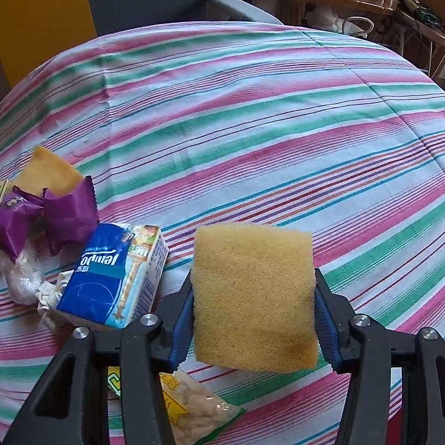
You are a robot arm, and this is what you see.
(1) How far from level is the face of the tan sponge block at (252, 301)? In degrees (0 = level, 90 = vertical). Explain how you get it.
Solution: Normal (right, down, forward): (-0.04, -0.34, -0.94)
Up: (-0.08, -0.41, -0.91)
Result: 6 deg
